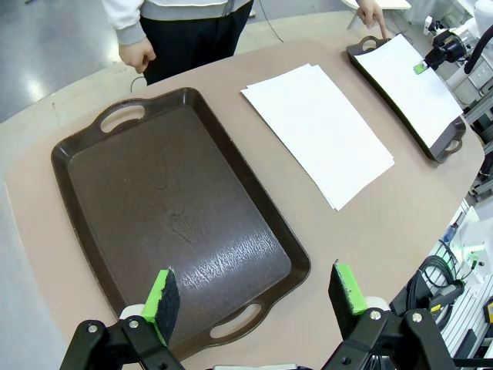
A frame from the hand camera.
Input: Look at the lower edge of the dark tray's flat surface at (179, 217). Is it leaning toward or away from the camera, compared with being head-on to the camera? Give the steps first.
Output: Normal (right, down, forward): x=0.20, y=-0.37, z=-0.91
Result: toward
